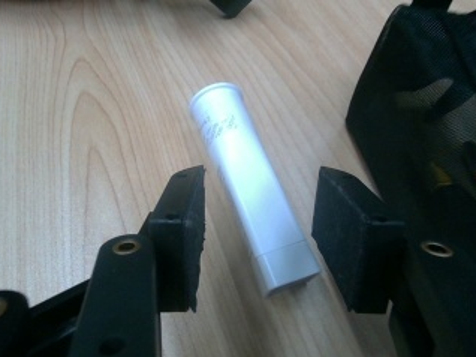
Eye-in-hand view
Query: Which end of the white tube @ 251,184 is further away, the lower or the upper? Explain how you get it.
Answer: Ends: upper 210,85; lower 293,285
Axis, lower to upper (right, down, forward): [-0.33, -0.84, 0.43]
Result: The upper end.
